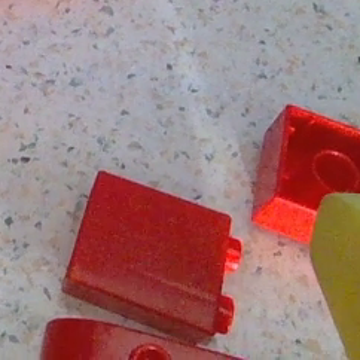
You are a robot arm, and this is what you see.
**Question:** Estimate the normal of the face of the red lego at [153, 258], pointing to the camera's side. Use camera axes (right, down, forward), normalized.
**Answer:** (0.25, -0.38, -0.89)

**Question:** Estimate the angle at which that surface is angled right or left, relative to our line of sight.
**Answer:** 13° right

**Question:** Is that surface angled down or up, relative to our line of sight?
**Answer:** Up

